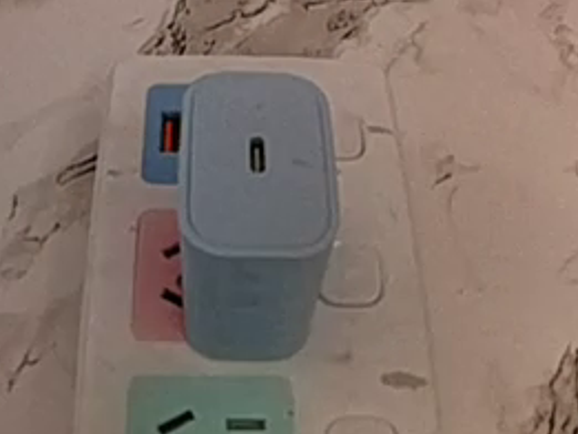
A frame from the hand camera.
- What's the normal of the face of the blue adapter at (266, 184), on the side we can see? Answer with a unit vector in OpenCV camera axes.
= [0.10, -0.54, -0.83]
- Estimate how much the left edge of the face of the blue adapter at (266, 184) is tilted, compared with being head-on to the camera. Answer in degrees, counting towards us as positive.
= 5
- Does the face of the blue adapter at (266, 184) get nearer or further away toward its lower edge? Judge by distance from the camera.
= Nearer.
